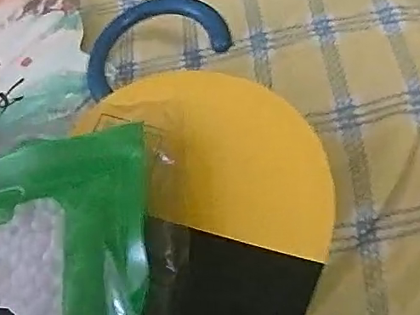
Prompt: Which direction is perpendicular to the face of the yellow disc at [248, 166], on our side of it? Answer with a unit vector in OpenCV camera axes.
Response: x=-0.18, y=-0.51, z=-0.84

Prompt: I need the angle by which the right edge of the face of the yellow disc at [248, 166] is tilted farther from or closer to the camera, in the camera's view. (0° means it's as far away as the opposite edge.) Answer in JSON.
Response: {"direction": "closer", "degrees": 8}

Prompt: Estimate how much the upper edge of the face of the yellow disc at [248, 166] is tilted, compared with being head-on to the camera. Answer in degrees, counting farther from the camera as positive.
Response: 30

